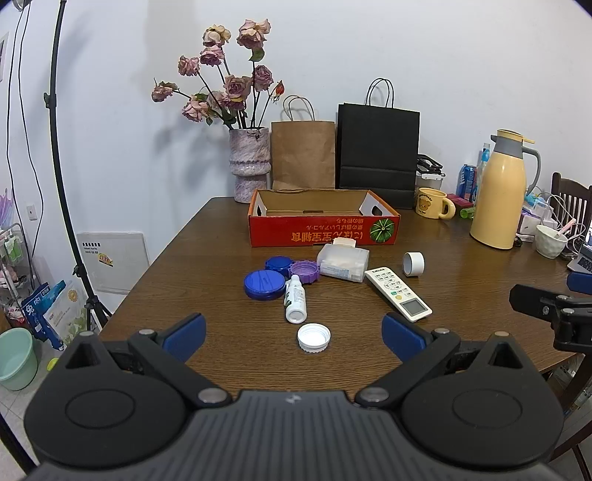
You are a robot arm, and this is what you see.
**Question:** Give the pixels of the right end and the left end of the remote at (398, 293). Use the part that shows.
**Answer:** (425, 320) and (370, 265)

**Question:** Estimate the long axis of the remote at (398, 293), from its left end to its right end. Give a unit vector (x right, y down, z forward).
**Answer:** (0.40, 0.49, -0.78)

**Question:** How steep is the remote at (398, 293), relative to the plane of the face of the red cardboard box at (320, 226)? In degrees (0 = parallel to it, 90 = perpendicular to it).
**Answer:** 70°

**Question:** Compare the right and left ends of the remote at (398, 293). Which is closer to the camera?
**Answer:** The right end

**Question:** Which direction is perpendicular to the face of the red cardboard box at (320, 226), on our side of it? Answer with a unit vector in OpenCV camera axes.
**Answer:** (0.07, 0.47, -0.88)

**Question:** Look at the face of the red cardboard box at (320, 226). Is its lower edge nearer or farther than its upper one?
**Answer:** Farther

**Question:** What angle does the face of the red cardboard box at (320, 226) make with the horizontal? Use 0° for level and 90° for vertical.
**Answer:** 87°

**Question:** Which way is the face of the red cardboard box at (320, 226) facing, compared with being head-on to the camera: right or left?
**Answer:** Right

